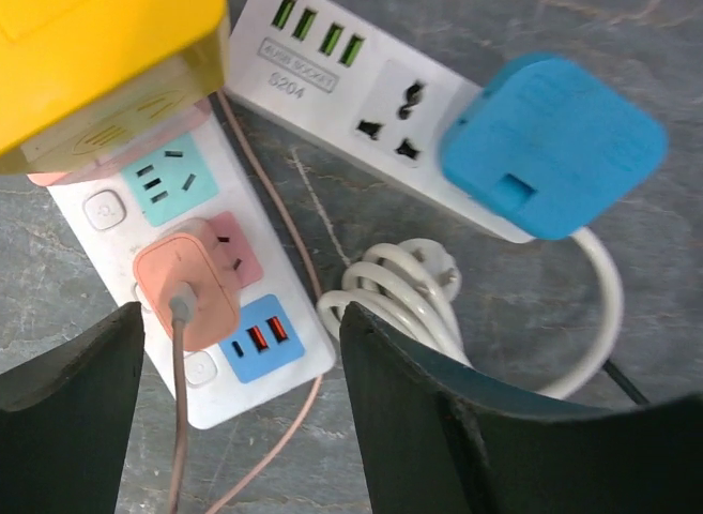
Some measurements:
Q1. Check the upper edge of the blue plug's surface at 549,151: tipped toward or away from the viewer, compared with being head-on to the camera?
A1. toward

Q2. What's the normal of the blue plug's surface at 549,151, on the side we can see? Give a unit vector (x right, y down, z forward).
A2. x=-0.03, y=0.53, z=-0.85

